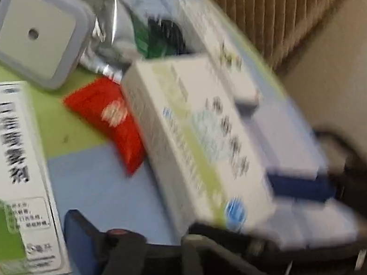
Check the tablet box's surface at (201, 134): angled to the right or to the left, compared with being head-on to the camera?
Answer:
To the right.
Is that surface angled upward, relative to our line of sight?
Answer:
Yes.
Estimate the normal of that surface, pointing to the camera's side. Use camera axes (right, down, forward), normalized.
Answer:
(0.52, -0.37, -0.77)
